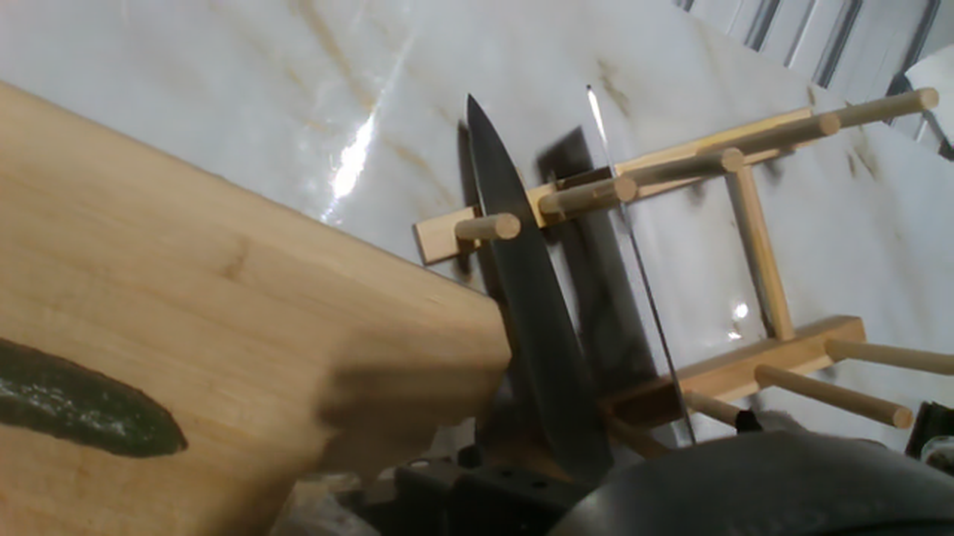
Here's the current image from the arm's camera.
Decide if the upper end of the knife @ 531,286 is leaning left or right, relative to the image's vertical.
Left.

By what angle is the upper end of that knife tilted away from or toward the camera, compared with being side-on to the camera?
7° toward the camera.

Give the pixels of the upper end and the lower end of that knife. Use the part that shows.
472,94 and 593,483

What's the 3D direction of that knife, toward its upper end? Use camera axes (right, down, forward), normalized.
(-0.30, -0.95, -0.06)

